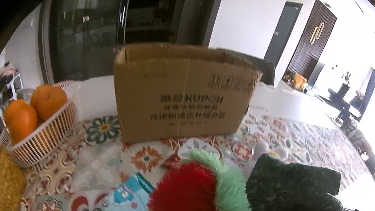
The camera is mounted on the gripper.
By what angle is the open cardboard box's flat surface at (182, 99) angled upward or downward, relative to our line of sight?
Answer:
32° down
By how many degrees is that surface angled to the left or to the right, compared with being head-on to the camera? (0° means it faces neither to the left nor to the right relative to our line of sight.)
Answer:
14° right
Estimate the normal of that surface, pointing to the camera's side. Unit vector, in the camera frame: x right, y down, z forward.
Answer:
[0.23, 0.55, -0.81]
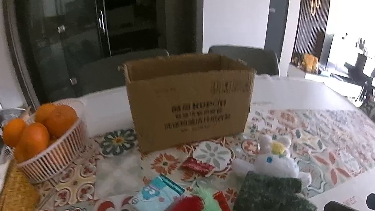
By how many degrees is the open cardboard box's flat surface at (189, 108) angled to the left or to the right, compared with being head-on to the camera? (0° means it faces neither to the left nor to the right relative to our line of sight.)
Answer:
20° right
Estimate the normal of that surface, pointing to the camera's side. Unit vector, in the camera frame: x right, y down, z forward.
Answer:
[0.29, 0.48, -0.83]
